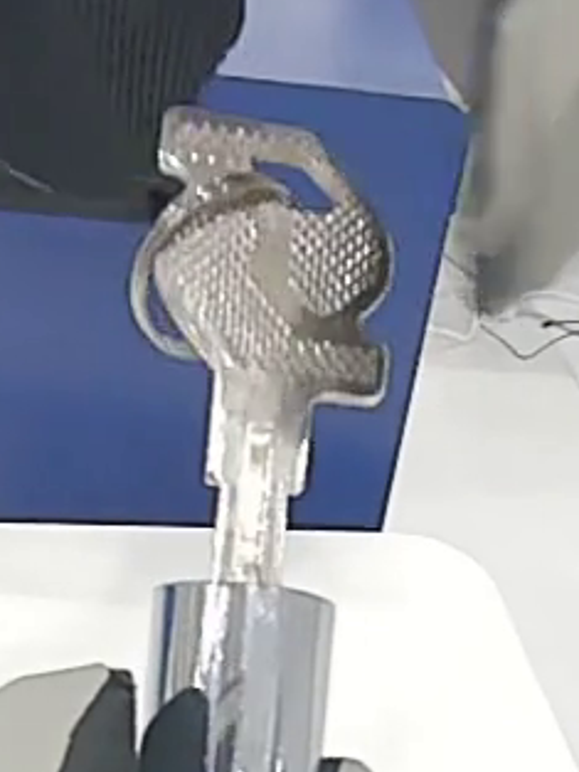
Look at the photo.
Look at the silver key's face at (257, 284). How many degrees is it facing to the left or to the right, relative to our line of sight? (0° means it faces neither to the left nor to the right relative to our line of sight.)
Left by 13 degrees
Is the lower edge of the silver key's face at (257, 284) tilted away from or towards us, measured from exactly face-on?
Towards
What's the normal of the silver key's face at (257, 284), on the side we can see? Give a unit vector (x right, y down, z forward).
(-0.20, -0.15, -0.97)
